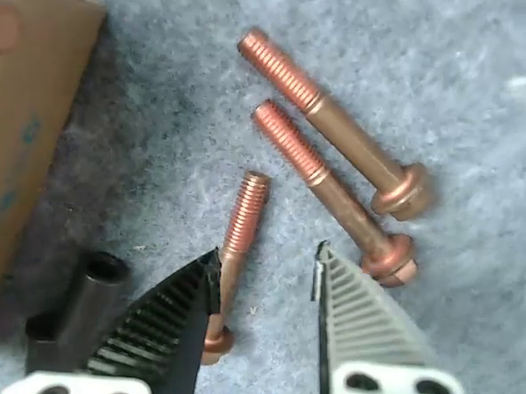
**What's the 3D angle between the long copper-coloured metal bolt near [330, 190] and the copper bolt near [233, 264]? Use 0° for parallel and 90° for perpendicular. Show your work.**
Ends: upper [259, 105]; lower [406, 281]
Axis, lower to upper (right, down, forward): (-0.64, -0.72, -0.25)
Other ends: upper [254, 171]; lower [210, 365]
Other axis, lower to upper: (0.22, -0.91, -0.36)
Result: 53°

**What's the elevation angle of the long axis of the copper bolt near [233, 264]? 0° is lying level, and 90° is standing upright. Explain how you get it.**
Ends: lower [210, 365]; upper [254, 171]
Axis, upper to lower (right, down, forward): (-0.22, 0.91, 0.36)
Up: (0.00, 0.36, -0.93)
Result: 0°

